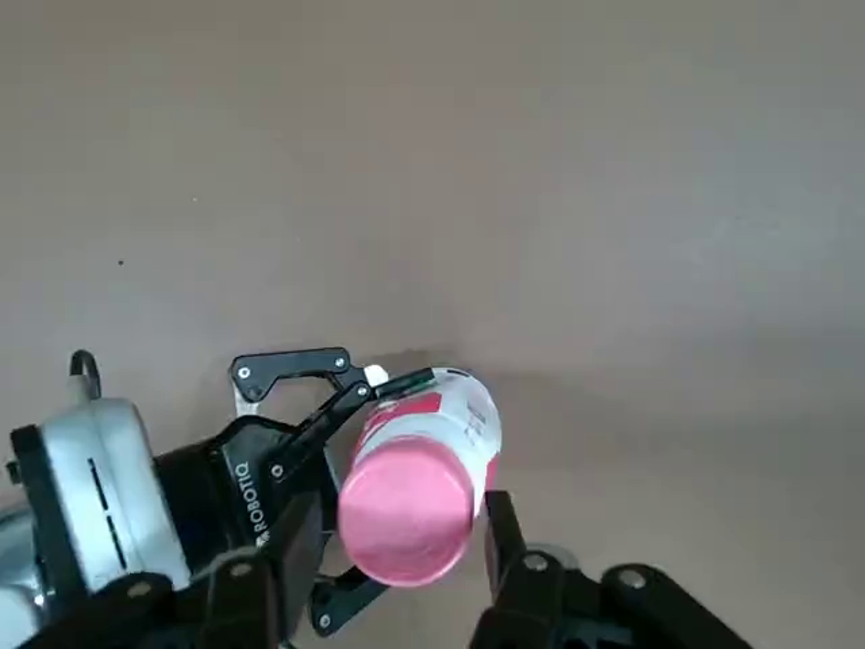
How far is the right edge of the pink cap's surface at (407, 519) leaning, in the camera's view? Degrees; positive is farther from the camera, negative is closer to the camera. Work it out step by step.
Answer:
Normal (right, down, forward): [-0.04, -0.11, -0.99]
Result: -5
